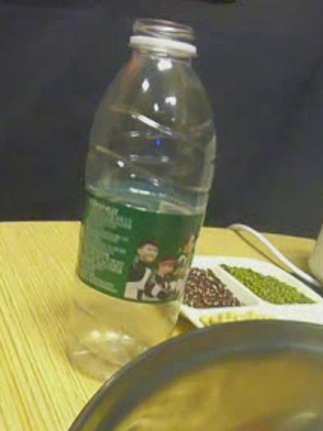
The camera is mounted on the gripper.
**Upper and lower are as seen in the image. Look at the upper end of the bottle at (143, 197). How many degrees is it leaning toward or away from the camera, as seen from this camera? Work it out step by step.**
Ends: upper (161, 20); lower (105, 380)
Axis, lower to upper (right, down, forward): x=0.19, y=-0.97, z=-0.16
Result: Toward by 9°

